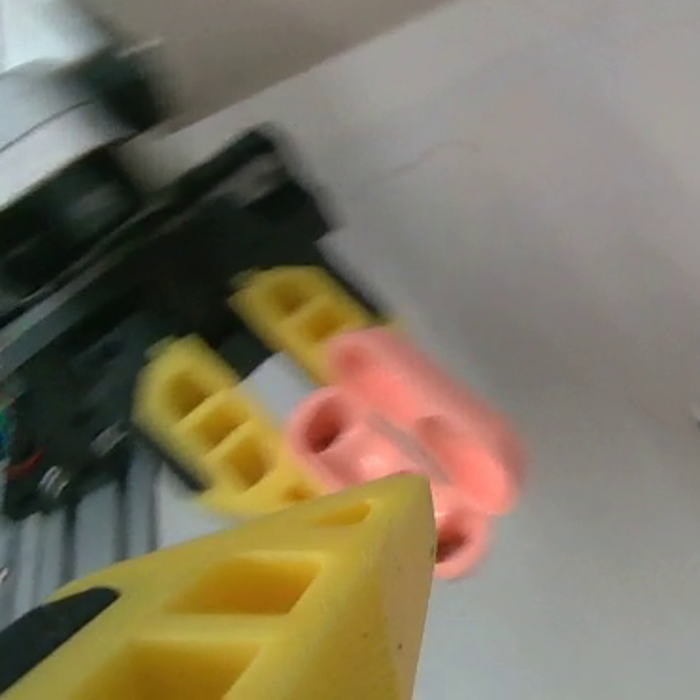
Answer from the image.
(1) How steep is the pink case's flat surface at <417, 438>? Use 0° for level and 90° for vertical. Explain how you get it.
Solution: Normal (right, down, forward): (-0.69, 0.32, -0.65)
Up: (-0.45, -0.55, -0.70)
Result: 54°
